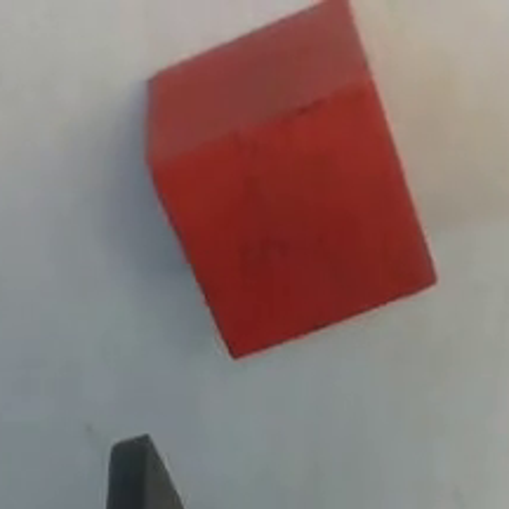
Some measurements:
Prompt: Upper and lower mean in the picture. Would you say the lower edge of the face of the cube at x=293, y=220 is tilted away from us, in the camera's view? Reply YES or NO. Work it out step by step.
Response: Normal (right, down, forward): x=0.03, y=0.44, z=-0.90
Result: YES

